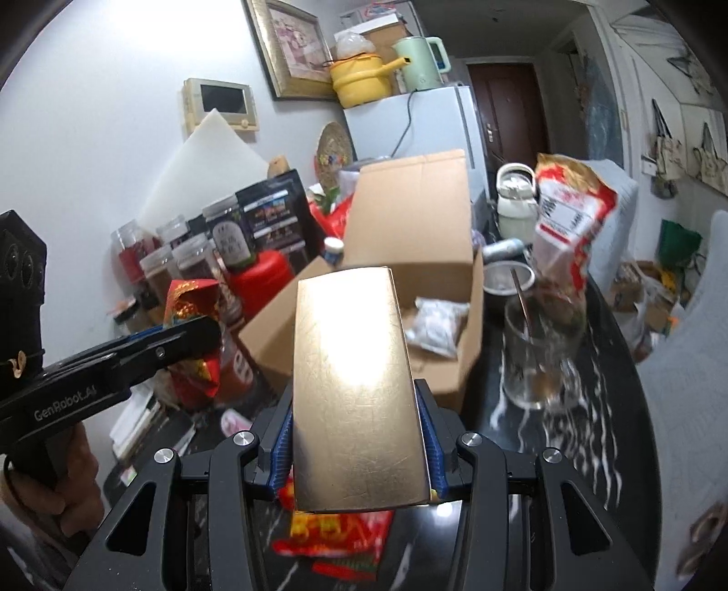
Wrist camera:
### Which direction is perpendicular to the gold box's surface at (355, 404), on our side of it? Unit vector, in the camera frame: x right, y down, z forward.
(-0.12, -0.61, -0.78)

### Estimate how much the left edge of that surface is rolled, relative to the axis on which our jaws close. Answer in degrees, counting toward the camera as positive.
-8

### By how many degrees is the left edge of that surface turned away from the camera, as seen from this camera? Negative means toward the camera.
9

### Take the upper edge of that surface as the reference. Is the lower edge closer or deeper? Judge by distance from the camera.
Closer.

